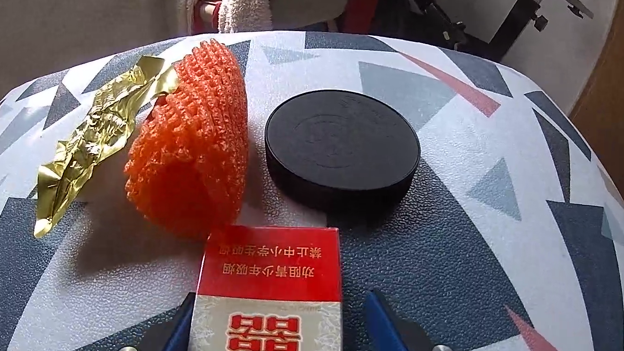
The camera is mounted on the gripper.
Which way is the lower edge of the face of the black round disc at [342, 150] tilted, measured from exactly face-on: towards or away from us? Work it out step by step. Normal (right, down, forward): [0.05, -0.67, -0.74]
Result: Towards us
